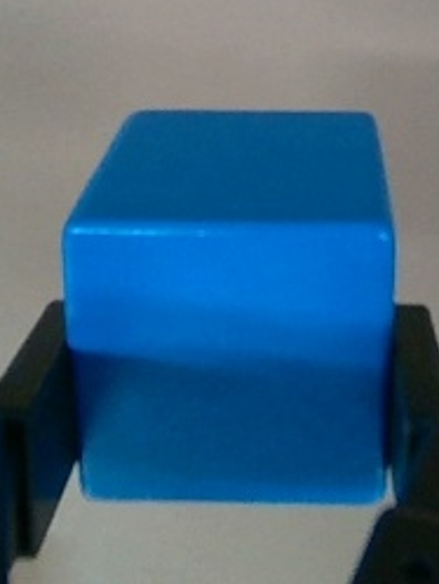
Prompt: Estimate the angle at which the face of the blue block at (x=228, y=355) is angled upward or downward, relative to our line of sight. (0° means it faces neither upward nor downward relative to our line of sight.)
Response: down by 34 degrees

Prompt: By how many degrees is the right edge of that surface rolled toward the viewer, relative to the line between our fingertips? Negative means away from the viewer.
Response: 0

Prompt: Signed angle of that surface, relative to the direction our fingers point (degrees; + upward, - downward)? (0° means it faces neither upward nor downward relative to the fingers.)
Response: -7

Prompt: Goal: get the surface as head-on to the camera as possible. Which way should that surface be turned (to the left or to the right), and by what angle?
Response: turn it right by 5 degrees

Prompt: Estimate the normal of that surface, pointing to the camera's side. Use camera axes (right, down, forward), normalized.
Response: [-0.08, 0.50, -0.86]

